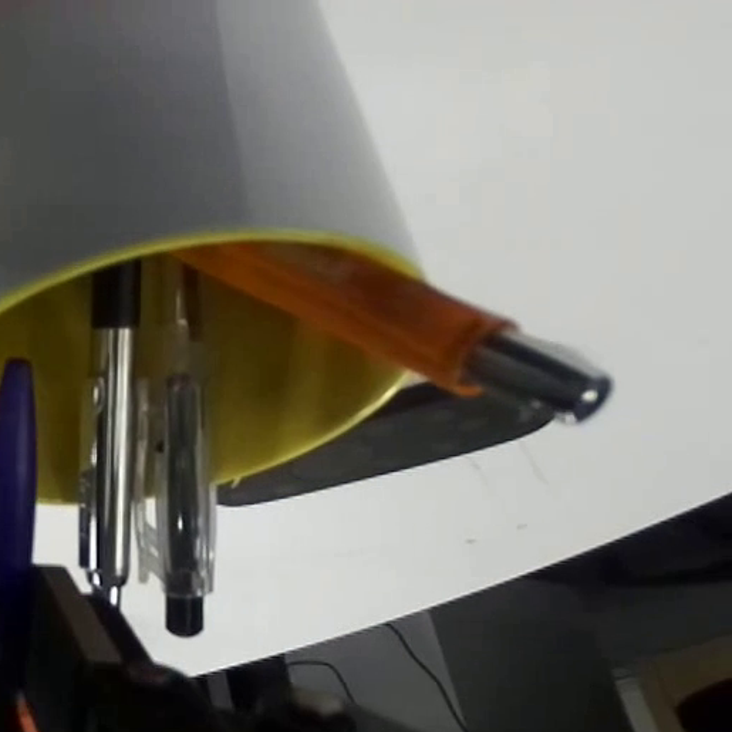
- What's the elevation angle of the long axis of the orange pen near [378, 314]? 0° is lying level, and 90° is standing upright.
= 50°
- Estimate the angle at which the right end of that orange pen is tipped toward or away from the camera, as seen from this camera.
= toward the camera by 24°
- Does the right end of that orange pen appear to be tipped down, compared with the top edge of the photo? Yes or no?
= yes
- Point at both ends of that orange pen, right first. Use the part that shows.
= [603, 402] and [186, 238]
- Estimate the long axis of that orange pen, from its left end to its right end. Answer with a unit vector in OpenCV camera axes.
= x=0.82, y=0.43, z=-0.38
